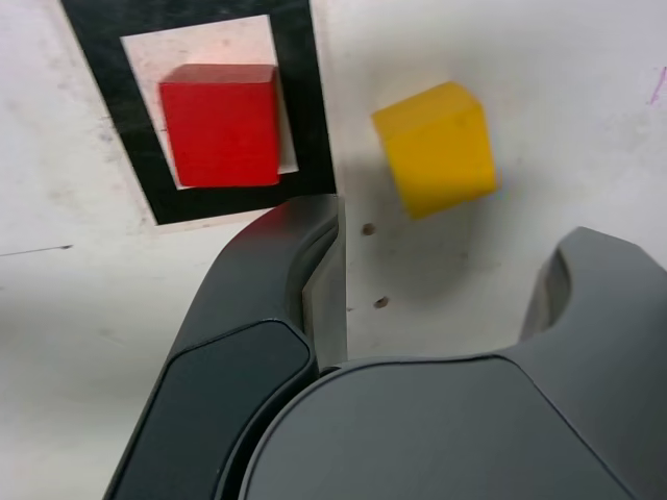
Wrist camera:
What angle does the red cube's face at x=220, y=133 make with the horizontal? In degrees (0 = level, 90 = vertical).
0 deg.
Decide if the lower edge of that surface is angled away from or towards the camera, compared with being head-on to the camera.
Away.
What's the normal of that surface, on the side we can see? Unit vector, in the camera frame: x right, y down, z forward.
[0.08, 0.55, -0.83]
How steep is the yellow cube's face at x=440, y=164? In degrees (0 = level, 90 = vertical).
4 deg.
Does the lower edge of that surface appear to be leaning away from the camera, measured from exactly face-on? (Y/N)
Y
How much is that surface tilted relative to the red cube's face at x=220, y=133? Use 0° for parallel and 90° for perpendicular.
4 deg.
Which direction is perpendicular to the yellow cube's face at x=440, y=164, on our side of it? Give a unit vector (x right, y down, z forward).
[0.04, 0.50, -0.86]
